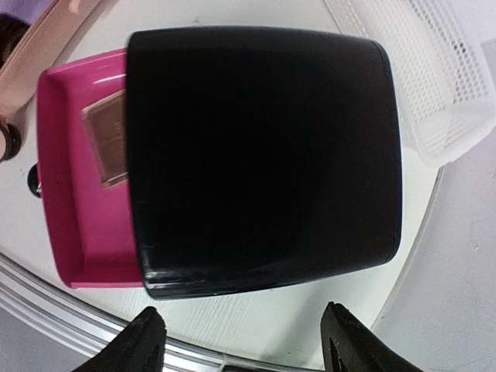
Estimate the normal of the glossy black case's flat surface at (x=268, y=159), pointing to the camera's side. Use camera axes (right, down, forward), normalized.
[0.18, 0.06, -0.98]
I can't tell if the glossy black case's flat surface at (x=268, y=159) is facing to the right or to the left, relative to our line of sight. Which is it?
Right
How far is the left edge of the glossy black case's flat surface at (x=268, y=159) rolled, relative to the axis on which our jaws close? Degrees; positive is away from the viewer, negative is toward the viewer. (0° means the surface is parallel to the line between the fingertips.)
-9
